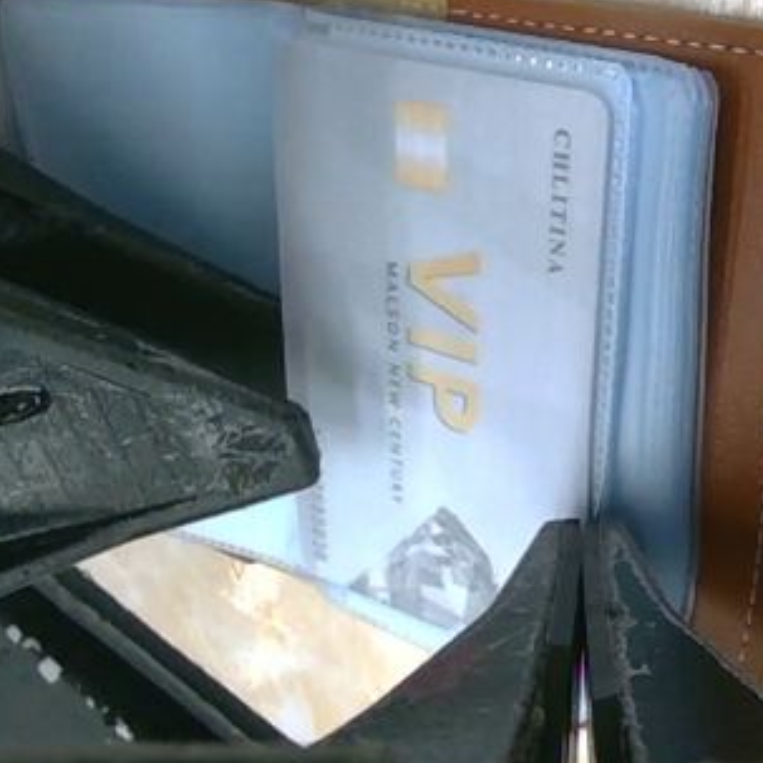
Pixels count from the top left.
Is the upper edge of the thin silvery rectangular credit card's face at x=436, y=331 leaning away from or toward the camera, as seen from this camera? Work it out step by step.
Normal (right, down, forward): [-0.68, 0.29, -0.68]
Result: toward
